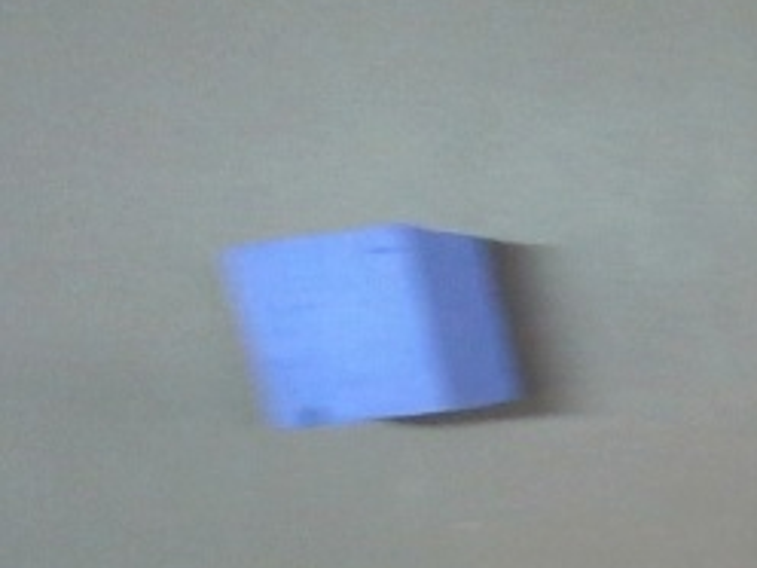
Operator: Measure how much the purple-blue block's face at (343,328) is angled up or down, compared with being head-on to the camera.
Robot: down by 3 degrees
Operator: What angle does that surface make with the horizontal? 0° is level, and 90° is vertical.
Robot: 1 degree
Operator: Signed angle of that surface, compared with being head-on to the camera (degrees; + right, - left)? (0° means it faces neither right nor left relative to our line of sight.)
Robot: -28
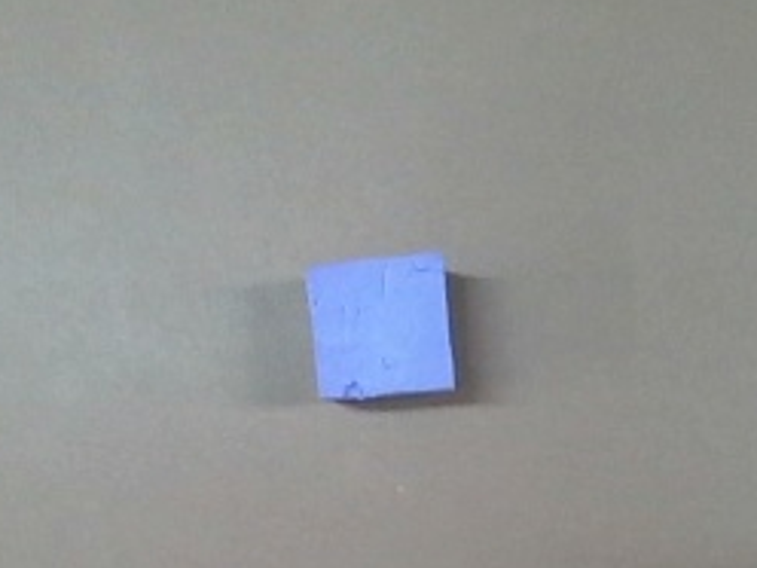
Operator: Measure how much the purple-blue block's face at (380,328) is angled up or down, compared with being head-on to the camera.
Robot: up by 4 degrees
